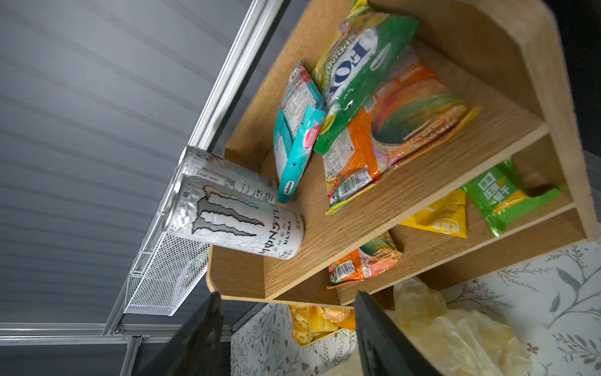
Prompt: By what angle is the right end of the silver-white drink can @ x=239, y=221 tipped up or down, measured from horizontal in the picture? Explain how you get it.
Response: Ends: right x=301, y=241; left x=169, y=200
Result: Down by 17 degrees.

